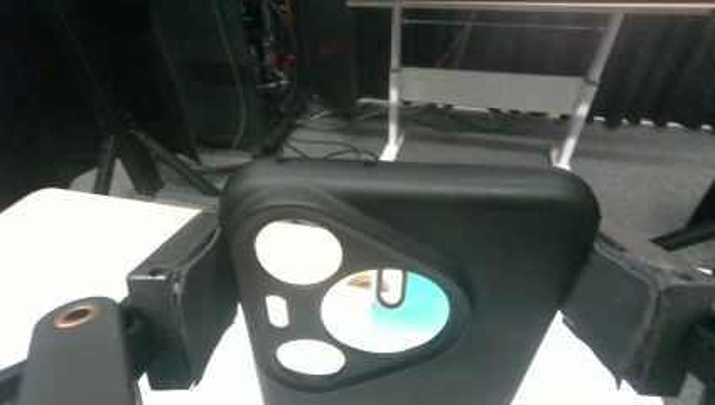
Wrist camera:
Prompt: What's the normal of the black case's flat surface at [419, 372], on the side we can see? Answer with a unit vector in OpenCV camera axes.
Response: x=-0.04, y=0.42, z=-0.91

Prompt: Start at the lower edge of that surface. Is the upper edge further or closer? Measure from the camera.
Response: Closer.

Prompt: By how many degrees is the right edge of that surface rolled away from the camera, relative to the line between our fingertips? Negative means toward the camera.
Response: -2

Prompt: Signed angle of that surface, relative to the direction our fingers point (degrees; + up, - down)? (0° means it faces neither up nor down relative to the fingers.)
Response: -7

